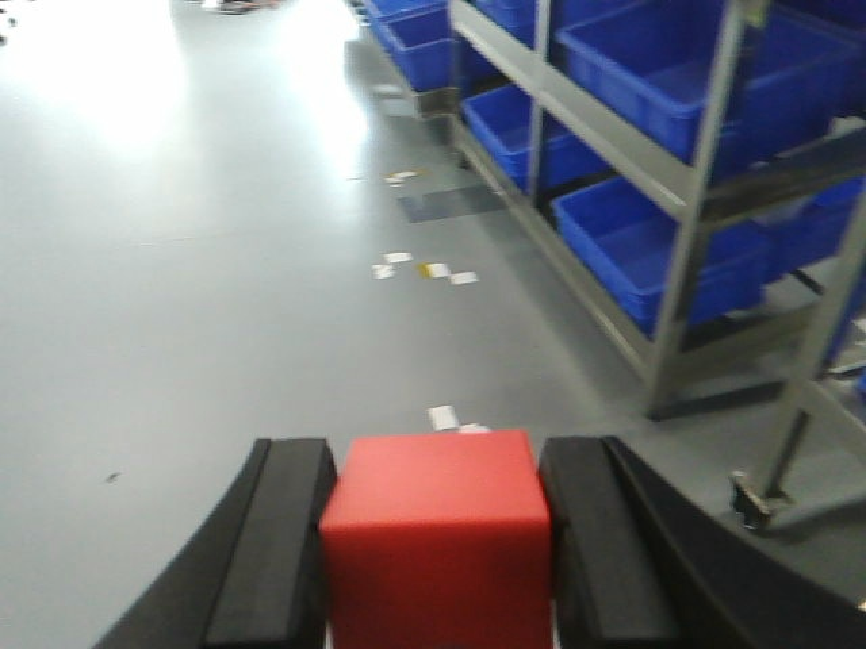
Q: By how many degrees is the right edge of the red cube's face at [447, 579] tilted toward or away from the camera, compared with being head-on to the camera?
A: Toward by 3 deg
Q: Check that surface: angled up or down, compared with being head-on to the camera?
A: Down
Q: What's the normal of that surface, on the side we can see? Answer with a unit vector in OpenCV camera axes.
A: [-0.05, 0.30, -0.95]
